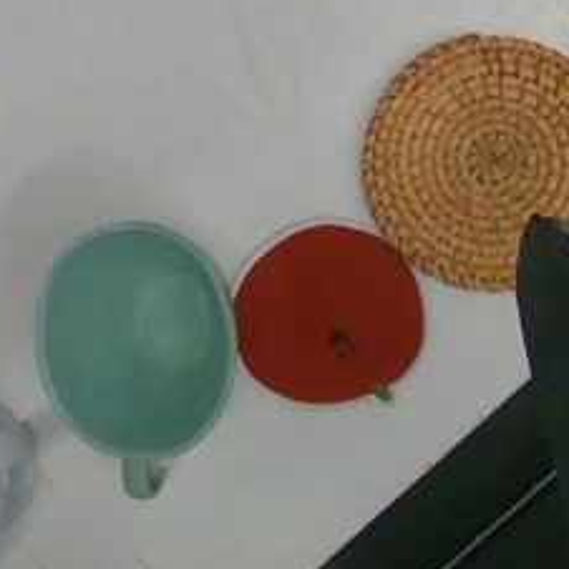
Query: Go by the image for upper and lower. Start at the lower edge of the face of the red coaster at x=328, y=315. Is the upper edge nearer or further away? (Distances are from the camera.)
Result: Nearer.
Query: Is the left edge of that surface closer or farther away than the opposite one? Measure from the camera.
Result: Farther away.
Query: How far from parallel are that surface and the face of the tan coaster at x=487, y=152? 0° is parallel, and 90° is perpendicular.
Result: 1 degree.
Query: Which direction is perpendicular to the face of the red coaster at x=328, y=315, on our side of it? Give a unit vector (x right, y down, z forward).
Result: [-0.22, 0.12, -0.97]
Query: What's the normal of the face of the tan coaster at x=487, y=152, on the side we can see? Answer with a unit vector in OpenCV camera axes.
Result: [-0.21, 0.11, -0.97]
